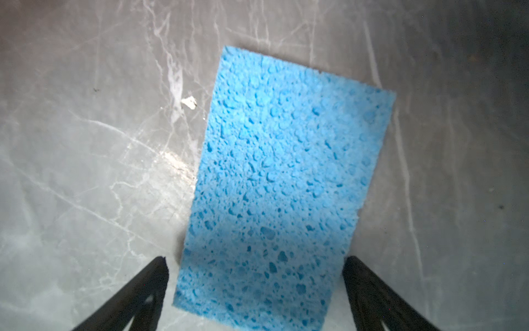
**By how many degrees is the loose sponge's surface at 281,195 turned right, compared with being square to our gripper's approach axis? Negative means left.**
-5

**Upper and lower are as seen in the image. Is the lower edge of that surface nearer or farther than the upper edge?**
Farther.

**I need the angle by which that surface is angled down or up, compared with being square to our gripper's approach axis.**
20° up.

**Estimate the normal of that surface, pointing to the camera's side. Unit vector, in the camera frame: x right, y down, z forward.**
(-0.04, 0.14, -0.99)

